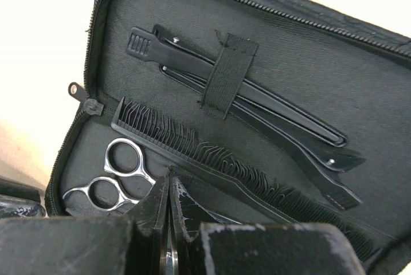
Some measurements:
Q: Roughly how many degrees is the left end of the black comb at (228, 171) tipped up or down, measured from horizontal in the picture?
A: 28° up
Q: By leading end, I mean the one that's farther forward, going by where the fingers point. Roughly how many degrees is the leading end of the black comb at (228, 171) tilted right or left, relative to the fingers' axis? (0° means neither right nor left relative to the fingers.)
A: 63° left
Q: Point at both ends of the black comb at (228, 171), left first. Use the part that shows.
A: (115, 111) and (374, 250)
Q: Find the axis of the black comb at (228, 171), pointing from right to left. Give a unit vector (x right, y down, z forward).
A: [-0.88, -0.46, 0.05]
